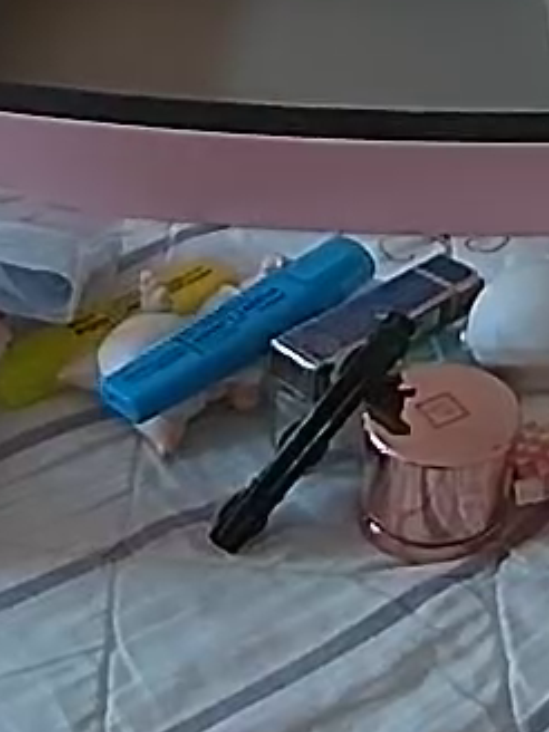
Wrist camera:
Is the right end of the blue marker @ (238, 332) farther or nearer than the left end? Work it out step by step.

Ends: right (364, 243); left (109, 415)
Axis, left to right (right, down, forward): (0.72, -0.56, 0.41)
Result: Farther

